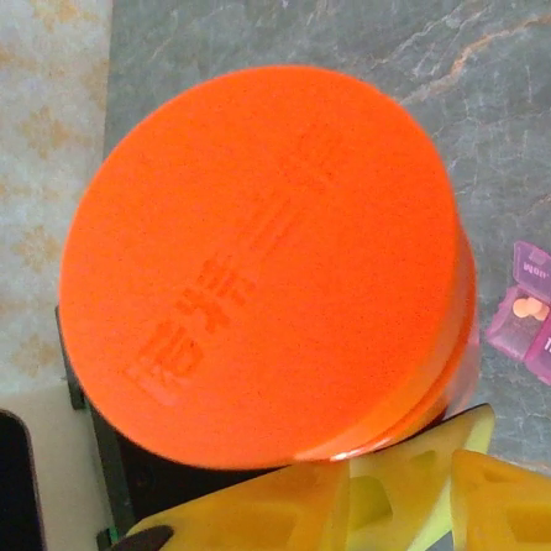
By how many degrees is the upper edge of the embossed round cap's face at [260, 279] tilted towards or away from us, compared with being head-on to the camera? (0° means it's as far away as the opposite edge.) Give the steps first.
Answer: Normal (right, down, forward): x=-0.35, y=-0.29, z=-0.89
Result: 18 degrees away
